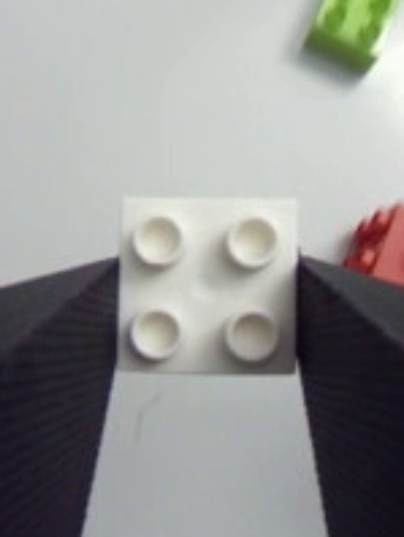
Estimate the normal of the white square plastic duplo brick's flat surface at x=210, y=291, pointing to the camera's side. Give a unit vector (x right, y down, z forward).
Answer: x=-0.02, y=0.06, z=-1.00
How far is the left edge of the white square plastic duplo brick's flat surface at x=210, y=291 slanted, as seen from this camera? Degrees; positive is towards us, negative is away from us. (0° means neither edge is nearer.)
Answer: 0
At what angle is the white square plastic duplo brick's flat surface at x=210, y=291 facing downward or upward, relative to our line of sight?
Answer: 6° downward
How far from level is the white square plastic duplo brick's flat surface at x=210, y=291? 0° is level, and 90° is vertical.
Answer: 13°
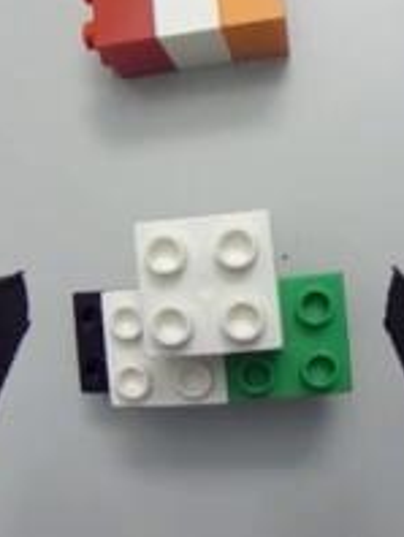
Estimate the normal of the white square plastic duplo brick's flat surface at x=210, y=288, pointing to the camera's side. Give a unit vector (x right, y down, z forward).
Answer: x=-0.18, y=-0.04, z=-0.98
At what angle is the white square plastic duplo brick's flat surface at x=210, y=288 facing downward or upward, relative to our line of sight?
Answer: 0°
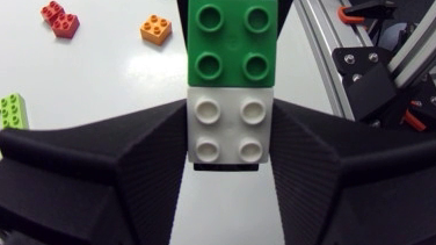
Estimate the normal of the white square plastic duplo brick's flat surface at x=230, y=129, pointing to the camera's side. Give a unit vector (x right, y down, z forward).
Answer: x=-0.03, y=0.32, z=-0.95
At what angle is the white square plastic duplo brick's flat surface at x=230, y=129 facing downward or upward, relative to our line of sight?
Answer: 20° downward
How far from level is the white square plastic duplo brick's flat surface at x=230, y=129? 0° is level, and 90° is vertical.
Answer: 42°
